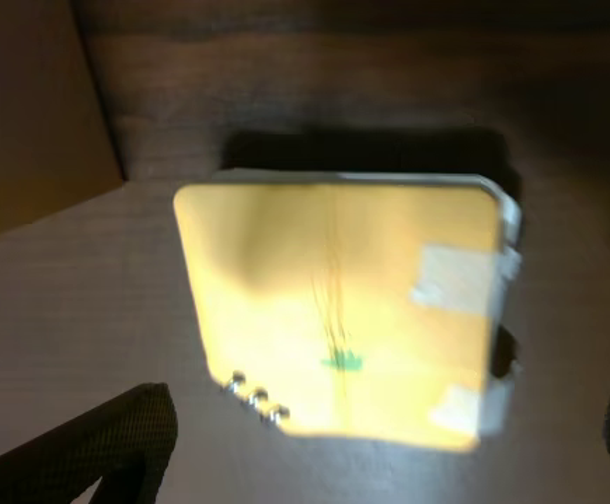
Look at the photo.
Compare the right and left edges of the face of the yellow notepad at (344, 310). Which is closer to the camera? The right edge
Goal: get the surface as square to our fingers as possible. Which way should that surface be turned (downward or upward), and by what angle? Turn it 3 degrees downward
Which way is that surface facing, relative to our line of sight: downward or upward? Downward
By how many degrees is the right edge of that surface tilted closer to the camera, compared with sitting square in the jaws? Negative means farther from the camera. 6
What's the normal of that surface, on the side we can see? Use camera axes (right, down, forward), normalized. (-0.27, 0.37, -0.89)
